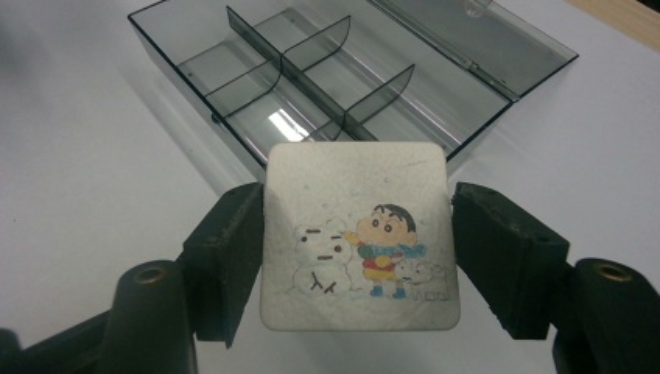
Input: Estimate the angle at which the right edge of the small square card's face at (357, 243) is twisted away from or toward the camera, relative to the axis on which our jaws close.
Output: 2 deg toward the camera
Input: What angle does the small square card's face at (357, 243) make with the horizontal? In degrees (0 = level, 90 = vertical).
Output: 10 deg
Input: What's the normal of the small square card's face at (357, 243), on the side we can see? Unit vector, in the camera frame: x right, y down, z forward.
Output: [-0.03, -0.30, -0.95]
